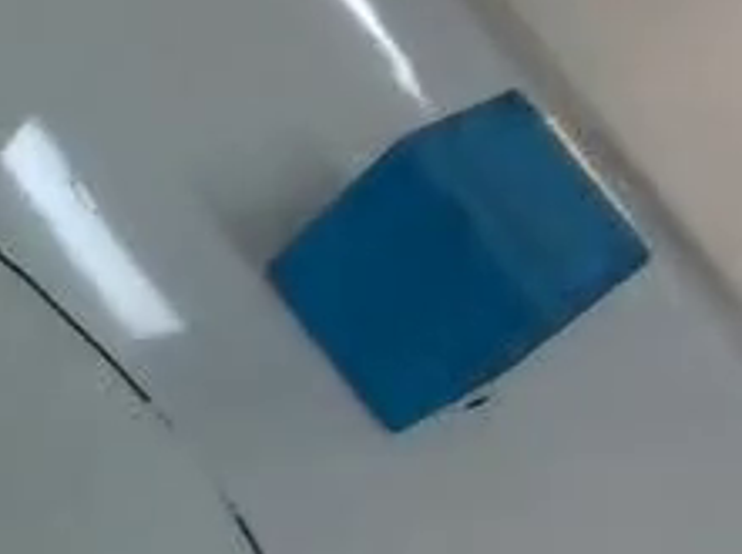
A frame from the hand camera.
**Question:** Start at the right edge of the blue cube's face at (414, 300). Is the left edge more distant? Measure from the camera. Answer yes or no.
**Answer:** yes

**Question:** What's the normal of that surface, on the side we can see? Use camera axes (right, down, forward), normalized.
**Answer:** x=-0.51, y=0.26, z=-0.82

